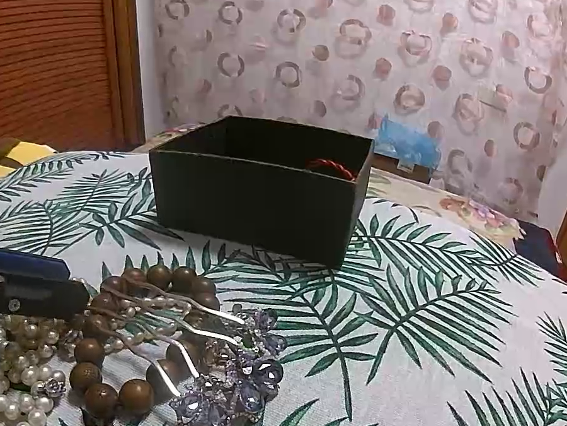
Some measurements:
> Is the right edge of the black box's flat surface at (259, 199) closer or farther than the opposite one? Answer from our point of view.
Closer
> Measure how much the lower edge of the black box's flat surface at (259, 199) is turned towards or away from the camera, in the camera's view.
24° away
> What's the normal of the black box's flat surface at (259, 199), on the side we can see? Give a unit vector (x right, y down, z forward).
(-0.29, 0.41, -0.87)
